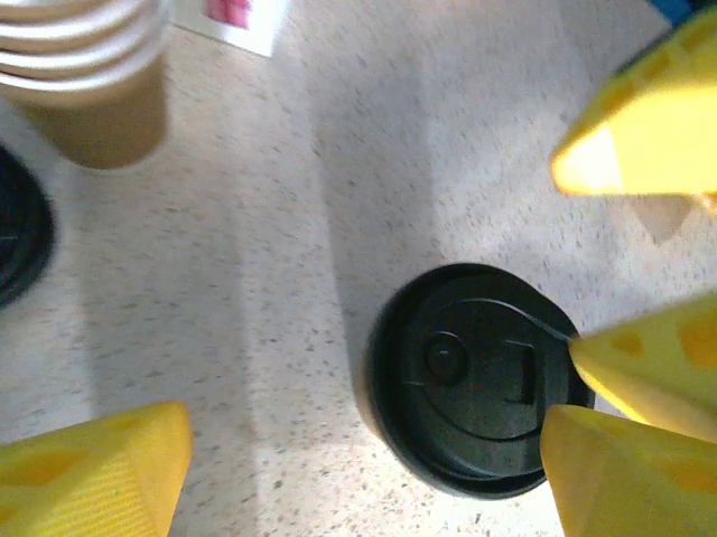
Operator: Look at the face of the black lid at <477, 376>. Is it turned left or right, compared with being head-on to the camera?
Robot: Right
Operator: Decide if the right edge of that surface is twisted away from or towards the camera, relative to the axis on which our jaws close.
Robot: Away from the camera
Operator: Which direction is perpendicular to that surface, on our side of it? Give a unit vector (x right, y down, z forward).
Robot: [0.21, -0.32, -0.92]
